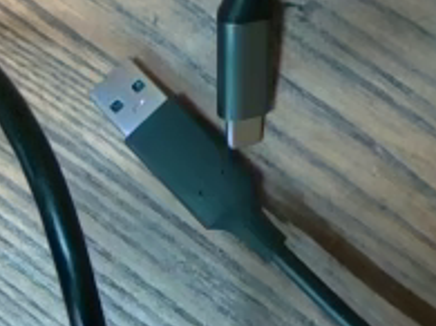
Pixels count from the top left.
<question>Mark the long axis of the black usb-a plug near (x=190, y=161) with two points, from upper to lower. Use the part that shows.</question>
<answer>(x=107, y=76) and (x=275, y=249)</answer>
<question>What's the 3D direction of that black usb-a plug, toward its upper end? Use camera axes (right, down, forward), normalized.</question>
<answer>[-0.70, -0.71, 0.00]</answer>
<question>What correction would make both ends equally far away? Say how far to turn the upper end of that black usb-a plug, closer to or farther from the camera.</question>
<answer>turn it closer to the camera by 2 degrees</answer>
